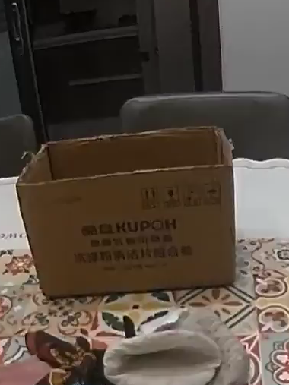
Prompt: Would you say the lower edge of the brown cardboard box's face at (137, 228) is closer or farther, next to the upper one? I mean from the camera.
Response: Farther

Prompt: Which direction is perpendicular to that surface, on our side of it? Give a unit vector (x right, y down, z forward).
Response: (-0.07, 0.42, -0.90)

